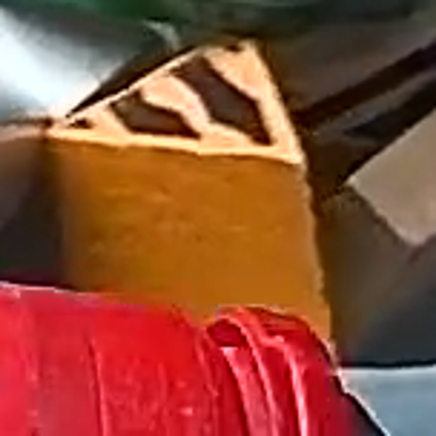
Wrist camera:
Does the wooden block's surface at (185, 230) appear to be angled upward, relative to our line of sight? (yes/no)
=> No
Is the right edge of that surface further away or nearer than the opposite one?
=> Nearer
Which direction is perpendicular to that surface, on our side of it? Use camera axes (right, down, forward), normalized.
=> (-0.57, 0.32, -0.76)
